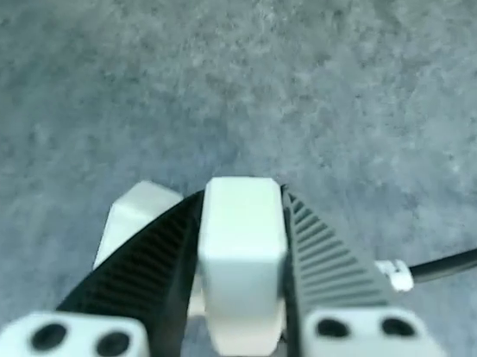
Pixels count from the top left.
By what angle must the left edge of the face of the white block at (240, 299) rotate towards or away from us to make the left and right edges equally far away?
Turn it towards us by 5°
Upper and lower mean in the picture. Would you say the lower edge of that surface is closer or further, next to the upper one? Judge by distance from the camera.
Further
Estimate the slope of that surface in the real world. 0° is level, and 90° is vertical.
23°
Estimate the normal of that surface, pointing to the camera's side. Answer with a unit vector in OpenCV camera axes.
[-0.05, 0.63, -0.78]
